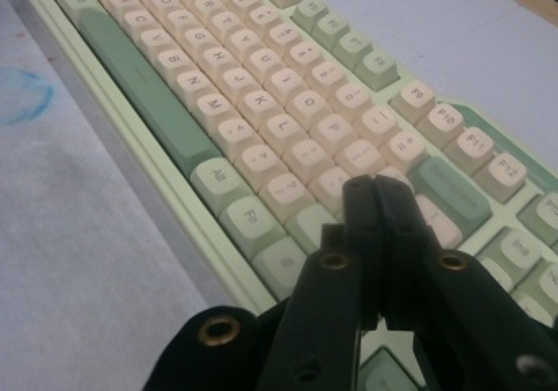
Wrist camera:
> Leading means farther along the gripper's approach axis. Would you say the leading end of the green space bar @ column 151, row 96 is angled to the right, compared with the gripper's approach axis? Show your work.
Ends: upper column 84, row 10; lower column 204, row 165
Axis, lower to upper (right, down, forward): (-0.58, -0.69, 0.43)
Fingers: (0.15, -0.35, 0.92)
Result: no
